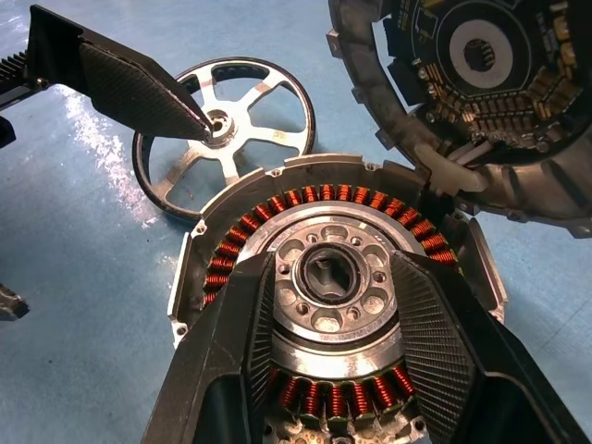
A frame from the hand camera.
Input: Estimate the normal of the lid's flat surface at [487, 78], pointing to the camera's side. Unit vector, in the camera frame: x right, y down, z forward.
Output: x=-0.77, y=0.61, z=-0.18
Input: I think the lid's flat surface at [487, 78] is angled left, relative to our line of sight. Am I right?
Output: yes
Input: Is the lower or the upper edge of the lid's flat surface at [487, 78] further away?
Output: lower
